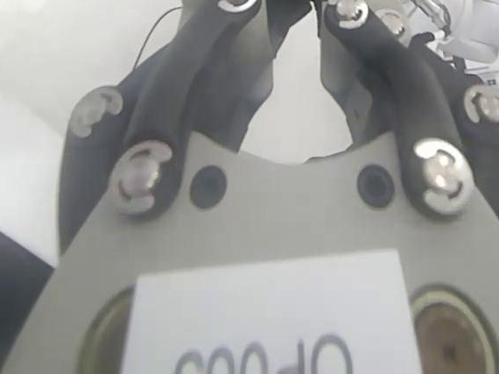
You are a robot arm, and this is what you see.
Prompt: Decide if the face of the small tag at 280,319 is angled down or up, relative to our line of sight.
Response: Up.

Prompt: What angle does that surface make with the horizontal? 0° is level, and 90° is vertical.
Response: 70°.

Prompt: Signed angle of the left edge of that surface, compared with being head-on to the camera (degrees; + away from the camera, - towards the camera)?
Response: 2

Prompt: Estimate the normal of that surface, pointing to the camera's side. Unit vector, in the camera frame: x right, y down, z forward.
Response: [-0.09, -0.41, -0.91]

